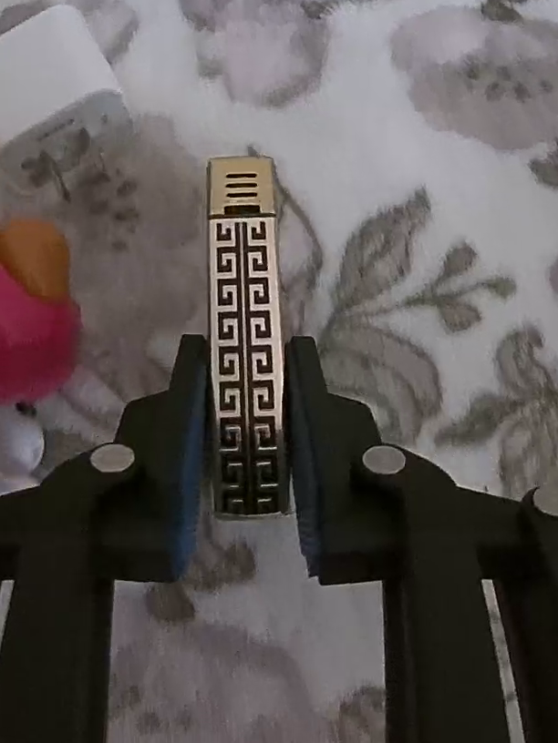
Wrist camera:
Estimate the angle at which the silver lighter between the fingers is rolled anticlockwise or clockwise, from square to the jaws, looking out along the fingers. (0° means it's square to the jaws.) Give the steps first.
Ends: upper (239,155); lower (252,518)
Axis, lower to upper (right, down, forward): x=-0.05, y=-0.98, z=0.18
Fingers: x=-0.07, y=-0.53, z=0.85
Result: Anticlockwise by 3 degrees
